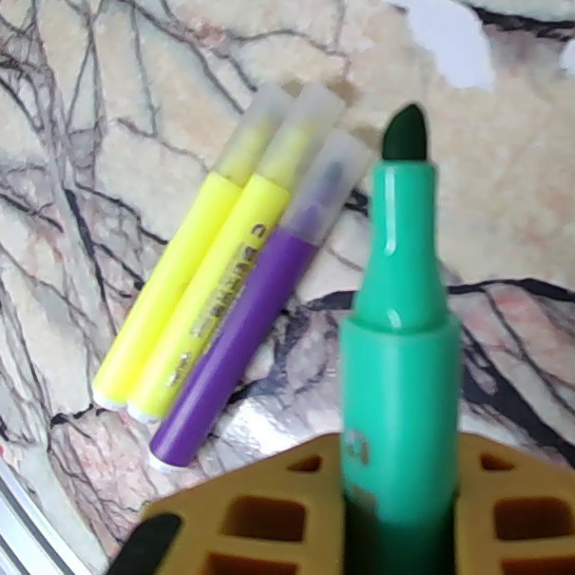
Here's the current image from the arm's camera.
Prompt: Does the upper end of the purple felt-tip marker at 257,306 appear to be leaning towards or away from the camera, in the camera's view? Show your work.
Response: Ends: upper 357,139; lower 163,468
Axis, lower to upper (right, down, forward): (0.51, -0.85, -0.12)
Result: Towards the camera

